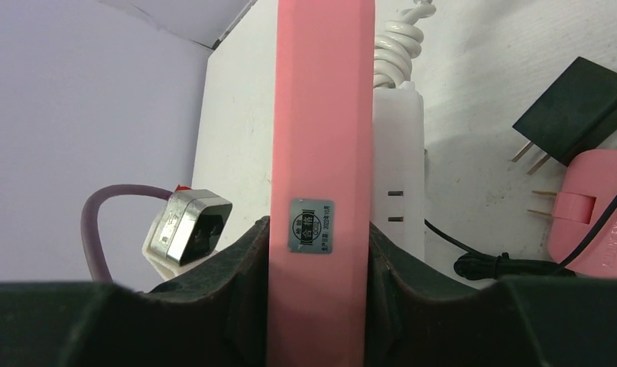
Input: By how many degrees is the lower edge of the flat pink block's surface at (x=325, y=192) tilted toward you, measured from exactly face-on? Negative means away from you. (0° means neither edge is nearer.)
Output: -3
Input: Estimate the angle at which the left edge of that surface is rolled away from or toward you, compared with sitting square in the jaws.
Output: Away from me by 1 degree
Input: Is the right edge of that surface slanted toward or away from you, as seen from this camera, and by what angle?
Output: 0 degrees
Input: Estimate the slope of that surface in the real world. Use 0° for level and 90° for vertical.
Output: 53 degrees
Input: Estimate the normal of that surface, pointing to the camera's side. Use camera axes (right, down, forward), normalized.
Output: [-0.05, 0.03, -1.00]
